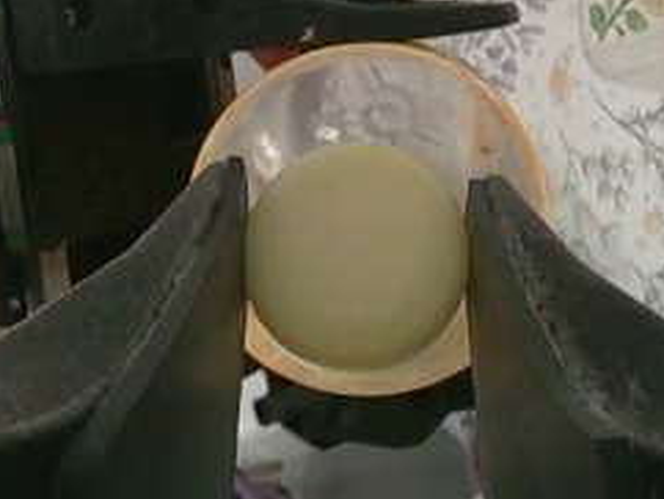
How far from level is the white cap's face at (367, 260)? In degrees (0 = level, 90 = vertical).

64 deg.

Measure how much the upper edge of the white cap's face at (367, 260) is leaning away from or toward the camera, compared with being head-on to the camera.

Toward by 12 deg.

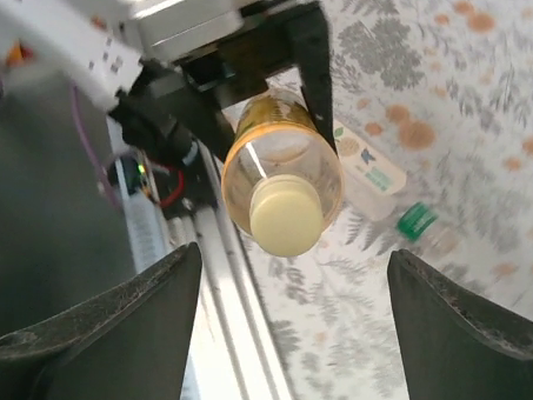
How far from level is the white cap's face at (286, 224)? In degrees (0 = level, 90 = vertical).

45 deg.

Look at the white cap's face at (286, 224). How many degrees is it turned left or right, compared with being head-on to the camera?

Right by 4 deg.

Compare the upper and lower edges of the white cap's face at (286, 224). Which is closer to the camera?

Upper.

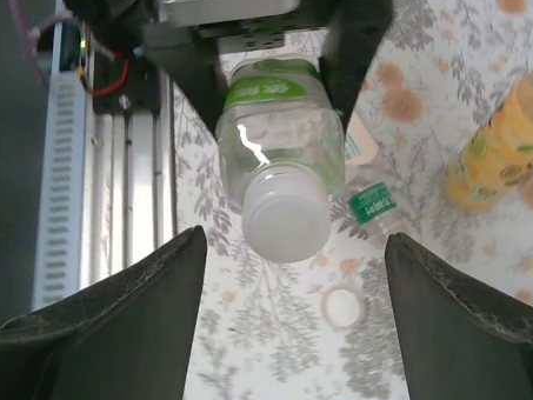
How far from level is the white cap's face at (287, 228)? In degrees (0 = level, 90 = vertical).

47 deg.

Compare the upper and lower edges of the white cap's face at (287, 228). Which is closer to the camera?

Upper.

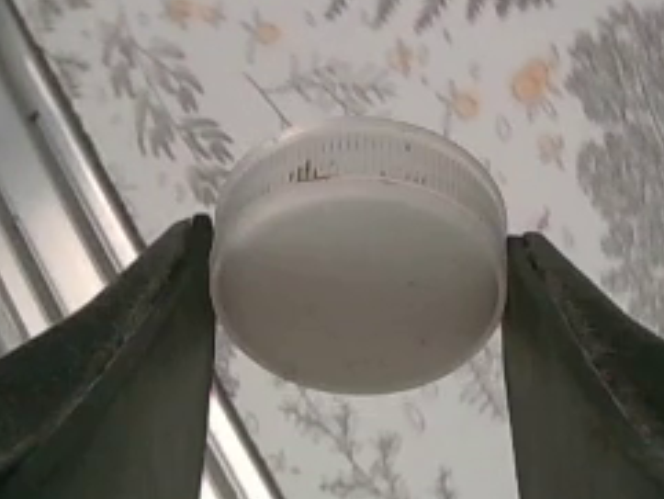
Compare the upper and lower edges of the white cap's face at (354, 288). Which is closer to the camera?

Upper.

